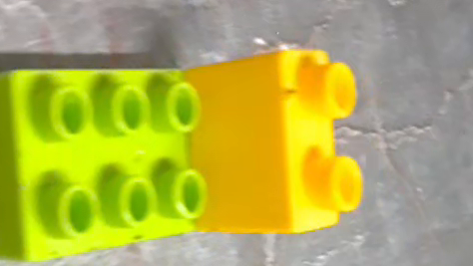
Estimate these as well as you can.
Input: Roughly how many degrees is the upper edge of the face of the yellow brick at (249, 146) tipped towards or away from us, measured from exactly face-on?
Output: 3 degrees towards.
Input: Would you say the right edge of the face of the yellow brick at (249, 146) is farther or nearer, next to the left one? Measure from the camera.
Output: Nearer.
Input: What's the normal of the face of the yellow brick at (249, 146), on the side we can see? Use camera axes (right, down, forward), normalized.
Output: x=-0.34, y=0.03, z=-0.94
